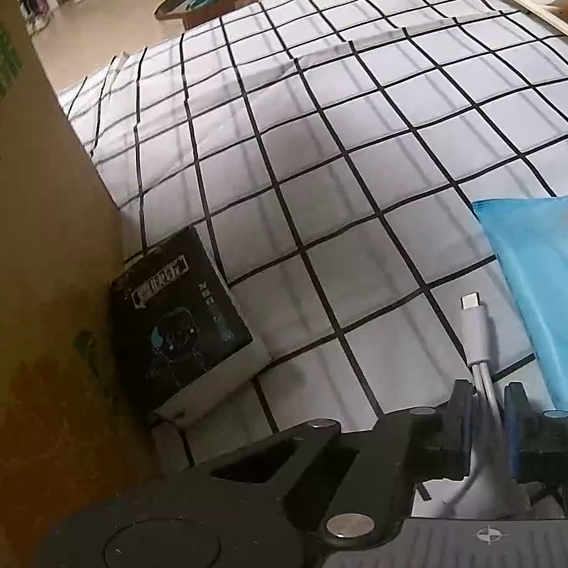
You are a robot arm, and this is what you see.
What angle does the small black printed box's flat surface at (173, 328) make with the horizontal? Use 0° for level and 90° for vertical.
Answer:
5°
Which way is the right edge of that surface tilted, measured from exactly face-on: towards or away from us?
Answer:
towards
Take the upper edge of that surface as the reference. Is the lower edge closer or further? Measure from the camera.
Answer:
closer
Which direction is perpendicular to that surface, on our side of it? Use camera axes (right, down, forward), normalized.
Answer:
x=-0.23, y=-0.50, z=-0.83
